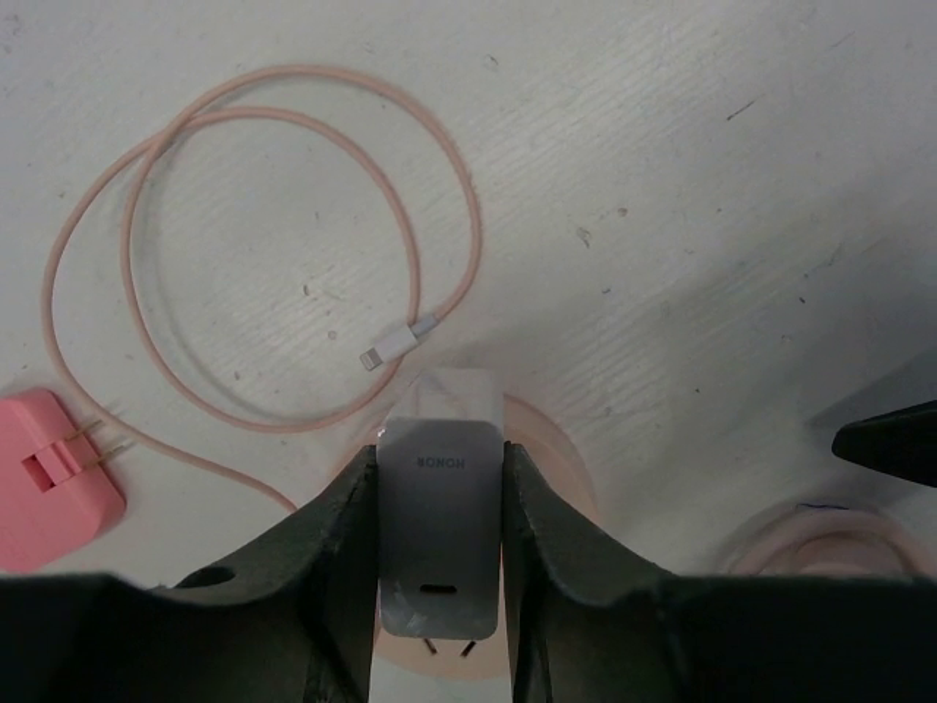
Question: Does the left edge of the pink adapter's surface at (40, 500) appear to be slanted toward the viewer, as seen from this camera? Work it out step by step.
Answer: Normal (right, down, forward): (-0.07, 0.21, -0.98)
Result: No.

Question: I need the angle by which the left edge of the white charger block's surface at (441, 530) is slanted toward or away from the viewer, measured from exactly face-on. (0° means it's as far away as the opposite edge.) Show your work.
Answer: Normal (right, down, forward): (-0.05, 0.22, -0.98)
Result: Away by 6°.

